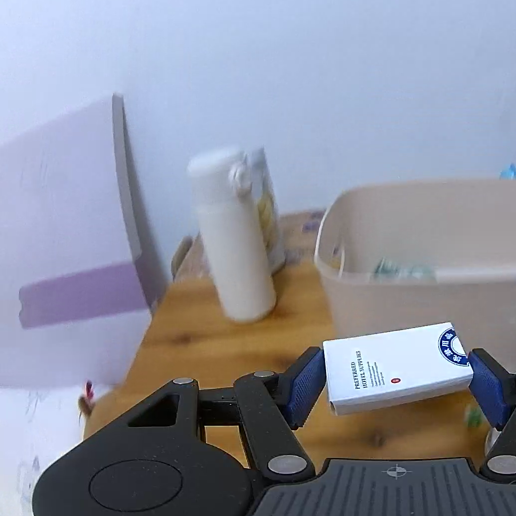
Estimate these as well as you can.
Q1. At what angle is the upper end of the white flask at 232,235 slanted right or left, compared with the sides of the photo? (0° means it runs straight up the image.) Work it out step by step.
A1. Ends: upper 214,150; lower 256,320
Result: 14 degrees left

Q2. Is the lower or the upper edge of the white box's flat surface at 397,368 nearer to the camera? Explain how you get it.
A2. Normal (right, down, forward): (-0.22, -0.79, -0.58)
Result: Lower

